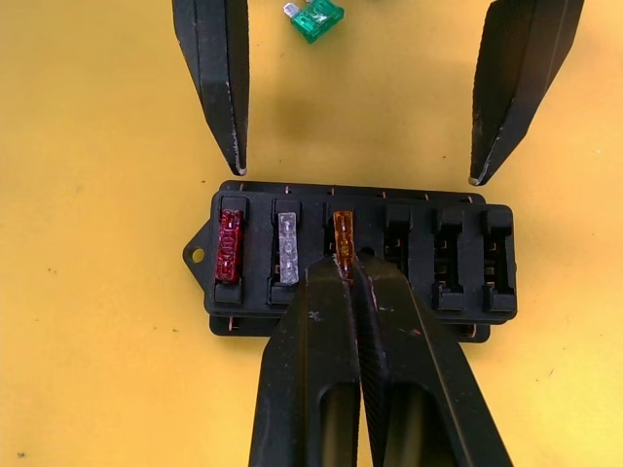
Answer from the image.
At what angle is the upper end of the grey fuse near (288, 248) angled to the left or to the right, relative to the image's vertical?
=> left by 2 degrees
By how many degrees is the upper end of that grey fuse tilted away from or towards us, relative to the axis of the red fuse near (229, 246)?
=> towards by 1 degree
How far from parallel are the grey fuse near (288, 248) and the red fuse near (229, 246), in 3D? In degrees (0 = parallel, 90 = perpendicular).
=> 5 degrees
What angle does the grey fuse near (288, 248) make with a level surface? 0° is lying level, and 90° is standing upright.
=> 4 degrees
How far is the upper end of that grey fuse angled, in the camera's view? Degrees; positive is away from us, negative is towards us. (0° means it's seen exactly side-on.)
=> 4
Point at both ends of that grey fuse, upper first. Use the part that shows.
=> (287, 212) and (289, 284)
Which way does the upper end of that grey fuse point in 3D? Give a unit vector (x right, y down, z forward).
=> (-0.04, -0.99, 0.11)
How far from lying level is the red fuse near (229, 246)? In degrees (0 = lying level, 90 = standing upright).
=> 3 degrees
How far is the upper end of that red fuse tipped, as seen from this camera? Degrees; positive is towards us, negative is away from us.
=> -5
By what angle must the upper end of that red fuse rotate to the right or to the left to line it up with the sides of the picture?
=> turn it left by 4 degrees
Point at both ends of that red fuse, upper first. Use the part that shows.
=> (231, 210) and (227, 283)
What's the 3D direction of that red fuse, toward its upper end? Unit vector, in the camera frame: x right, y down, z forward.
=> (0.03, -0.99, 0.14)
